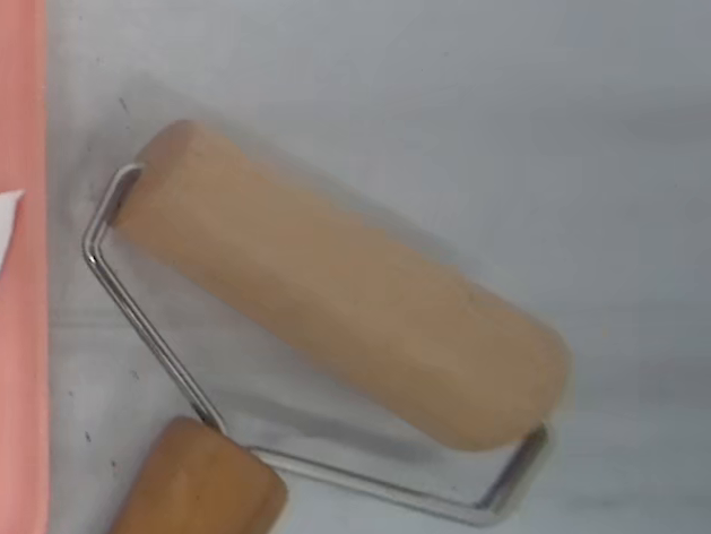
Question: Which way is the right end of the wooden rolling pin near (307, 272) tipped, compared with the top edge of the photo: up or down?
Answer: down

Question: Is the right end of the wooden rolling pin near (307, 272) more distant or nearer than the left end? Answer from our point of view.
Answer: more distant

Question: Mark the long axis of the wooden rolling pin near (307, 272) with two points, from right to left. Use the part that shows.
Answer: (538, 424) and (136, 159)

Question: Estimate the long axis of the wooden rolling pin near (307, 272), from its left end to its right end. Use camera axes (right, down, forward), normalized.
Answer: (0.73, 0.55, 0.39)

